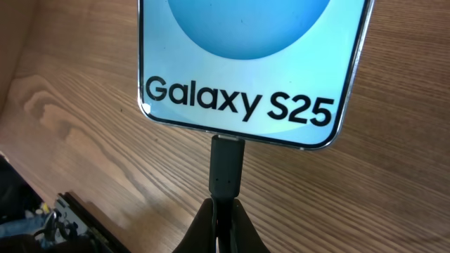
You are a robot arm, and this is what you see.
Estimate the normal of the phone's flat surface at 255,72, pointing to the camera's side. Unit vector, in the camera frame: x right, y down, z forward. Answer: x=-0.24, y=0.23, z=-0.94
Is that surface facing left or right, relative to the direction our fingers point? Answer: left
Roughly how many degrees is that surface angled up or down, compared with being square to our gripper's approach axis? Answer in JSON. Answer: {"direction": "up", "degrees": 11}
